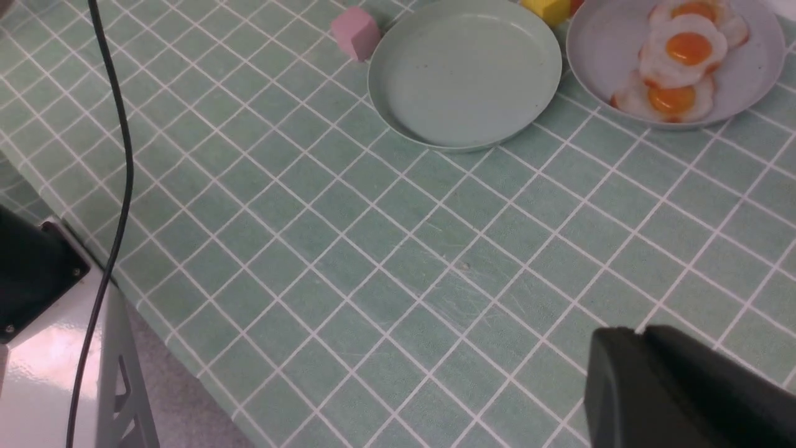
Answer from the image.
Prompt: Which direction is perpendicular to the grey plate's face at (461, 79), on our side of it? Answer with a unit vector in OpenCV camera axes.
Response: x=-0.17, y=-0.44, z=-0.88

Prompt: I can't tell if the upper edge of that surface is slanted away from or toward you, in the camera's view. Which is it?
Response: away

